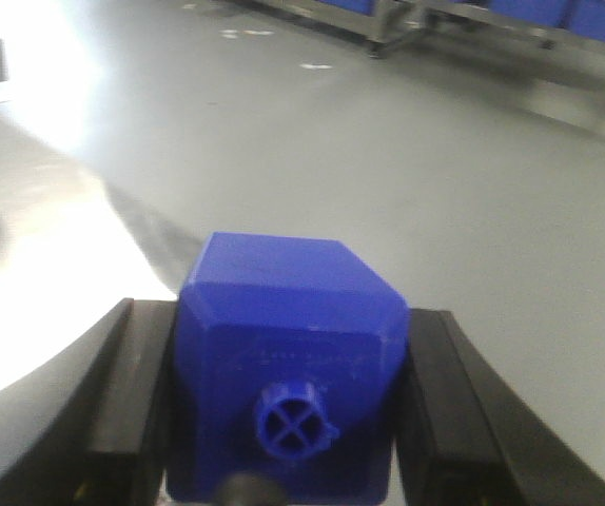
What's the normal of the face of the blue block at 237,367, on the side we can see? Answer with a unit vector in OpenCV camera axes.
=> [0.15, 0.33, -0.93]
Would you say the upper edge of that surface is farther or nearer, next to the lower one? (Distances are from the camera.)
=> nearer
